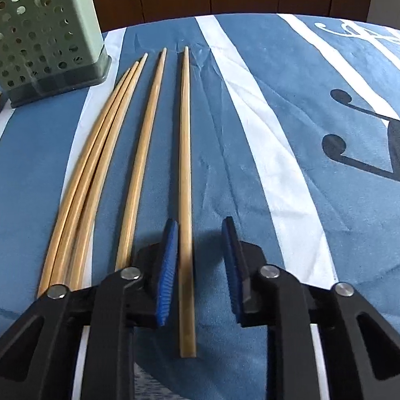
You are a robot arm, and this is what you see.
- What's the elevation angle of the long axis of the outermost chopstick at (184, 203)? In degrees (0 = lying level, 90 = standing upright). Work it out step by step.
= Ends: lower (188, 357); upper (186, 46)
Axis, upper to lower (right, down, forward): [0.04, 0.89, -0.46]
Up: [-0.06, -0.48, -0.88]
Result: 1 degree
